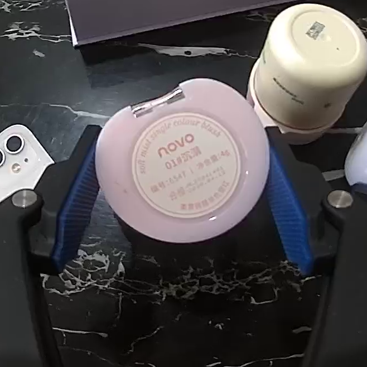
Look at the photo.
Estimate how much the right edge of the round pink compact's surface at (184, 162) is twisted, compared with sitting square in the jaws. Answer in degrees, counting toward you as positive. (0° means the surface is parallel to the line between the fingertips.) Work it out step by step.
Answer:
Normal (right, down, forward): (0.04, -0.14, -0.99)
Line between the fingertips: (1.00, 0.00, 0.01)
Result: -1
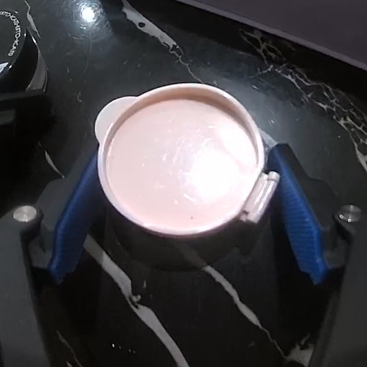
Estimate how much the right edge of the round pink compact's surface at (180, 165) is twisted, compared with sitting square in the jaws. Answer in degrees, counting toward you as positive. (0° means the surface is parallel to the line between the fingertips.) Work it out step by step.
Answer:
Normal (right, down, forward): (-0.04, -0.34, -0.94)
Line between the fingertips: (1.00, 0.00, 0.00)
Result: 2
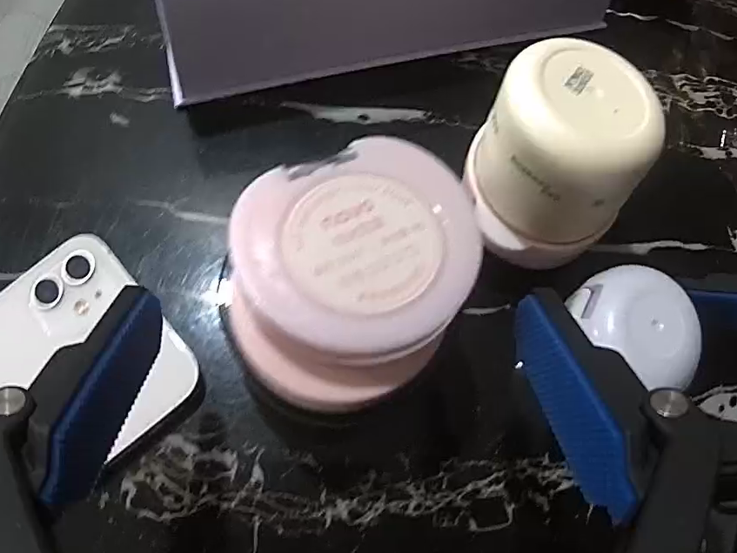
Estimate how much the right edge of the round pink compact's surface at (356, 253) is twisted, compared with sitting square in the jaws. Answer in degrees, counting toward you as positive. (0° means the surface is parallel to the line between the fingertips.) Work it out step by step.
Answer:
Normal (right, down, forward): (0.12, -0.40, -0.91)
Line between the fingertips: (1.00, 0.00, 0.06)
Result: -3
